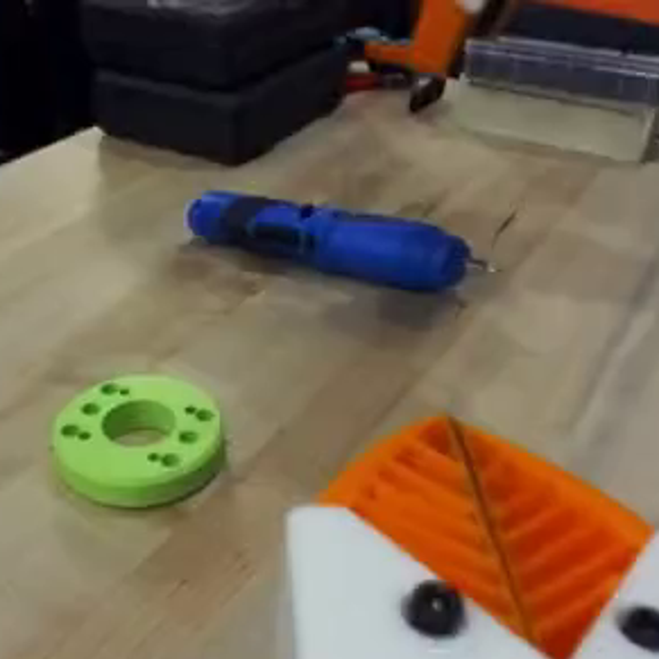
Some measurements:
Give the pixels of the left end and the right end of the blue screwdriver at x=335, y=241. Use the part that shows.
x=188, y=210 and x=484, y=272
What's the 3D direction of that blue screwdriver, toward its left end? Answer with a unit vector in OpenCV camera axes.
(-0.92, -0.24, 0.31)
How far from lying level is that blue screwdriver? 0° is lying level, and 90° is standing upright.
2 degrees.
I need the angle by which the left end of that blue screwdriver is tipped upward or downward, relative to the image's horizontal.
12 degrees upward.
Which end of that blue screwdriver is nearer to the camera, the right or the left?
The right end.
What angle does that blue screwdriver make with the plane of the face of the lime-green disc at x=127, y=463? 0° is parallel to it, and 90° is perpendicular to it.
1 degree.
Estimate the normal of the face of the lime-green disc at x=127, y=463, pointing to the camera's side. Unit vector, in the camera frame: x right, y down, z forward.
(0.05, -0.84, -0.55)
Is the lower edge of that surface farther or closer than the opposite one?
Closer.
